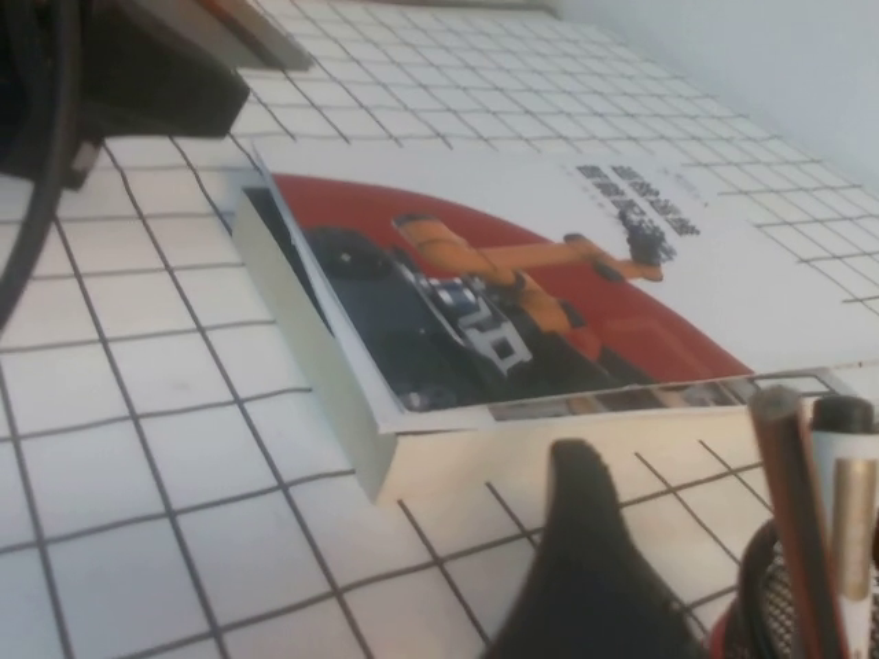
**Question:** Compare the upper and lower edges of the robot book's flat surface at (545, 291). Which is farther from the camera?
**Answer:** Upper

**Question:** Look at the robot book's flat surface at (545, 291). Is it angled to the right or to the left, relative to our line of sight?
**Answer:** Right

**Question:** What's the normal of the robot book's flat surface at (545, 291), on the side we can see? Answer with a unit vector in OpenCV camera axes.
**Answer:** (0.26, -0.78, -0.57)

